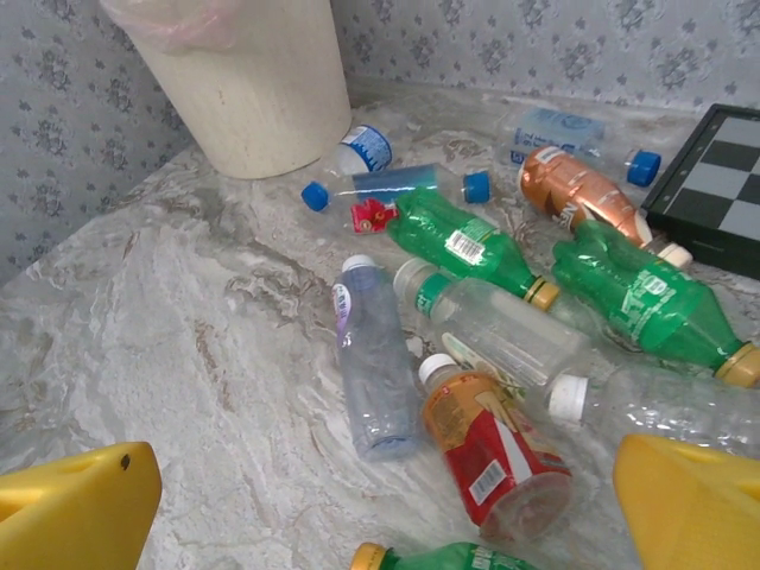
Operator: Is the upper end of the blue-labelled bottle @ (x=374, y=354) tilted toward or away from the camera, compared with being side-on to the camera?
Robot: away from the camera
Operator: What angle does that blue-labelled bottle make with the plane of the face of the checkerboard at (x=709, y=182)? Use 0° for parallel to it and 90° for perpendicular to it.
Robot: 1 degree
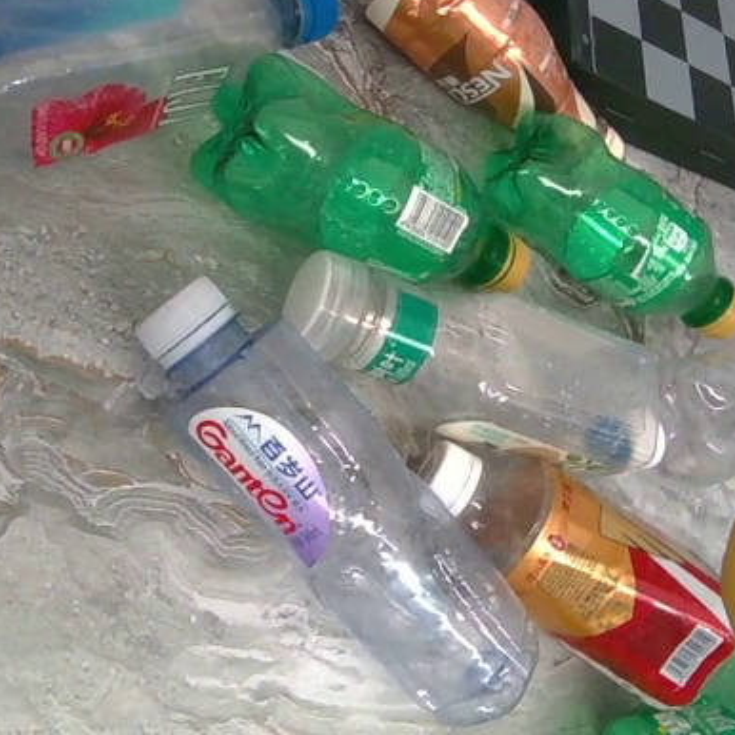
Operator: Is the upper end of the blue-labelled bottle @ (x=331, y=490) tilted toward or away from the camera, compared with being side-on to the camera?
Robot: toward the camera
